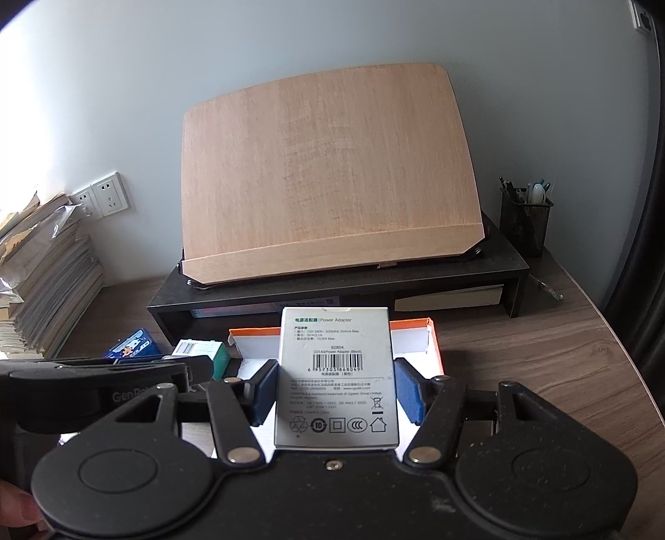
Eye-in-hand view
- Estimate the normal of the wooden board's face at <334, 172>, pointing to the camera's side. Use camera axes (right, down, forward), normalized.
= [-0.12, 0.00, -0.99]
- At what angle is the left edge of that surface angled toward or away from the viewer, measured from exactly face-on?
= Away by 7 degrees
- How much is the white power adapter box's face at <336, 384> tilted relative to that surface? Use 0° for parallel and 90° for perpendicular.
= 38 degrees
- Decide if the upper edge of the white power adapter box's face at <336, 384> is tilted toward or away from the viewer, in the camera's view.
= Away
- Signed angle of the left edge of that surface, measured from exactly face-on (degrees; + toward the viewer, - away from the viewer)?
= 0
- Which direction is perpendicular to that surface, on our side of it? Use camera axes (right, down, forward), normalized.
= [-0.01, -0.61, -0.79]
